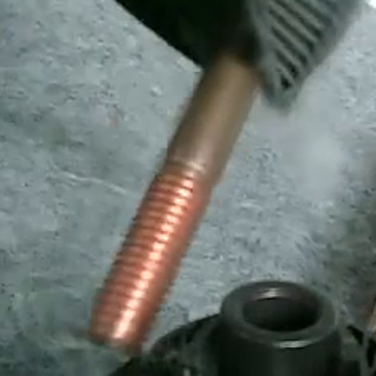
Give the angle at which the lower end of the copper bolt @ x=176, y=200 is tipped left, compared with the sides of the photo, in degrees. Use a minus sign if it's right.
26

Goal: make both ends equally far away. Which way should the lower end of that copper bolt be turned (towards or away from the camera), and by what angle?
turn it away from the camera by 16°

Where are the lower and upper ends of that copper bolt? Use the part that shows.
x=107, y=345 and x=242, y=62

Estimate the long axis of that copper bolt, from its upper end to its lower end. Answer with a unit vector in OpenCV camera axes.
[-0.41, 0.87, -0.29]

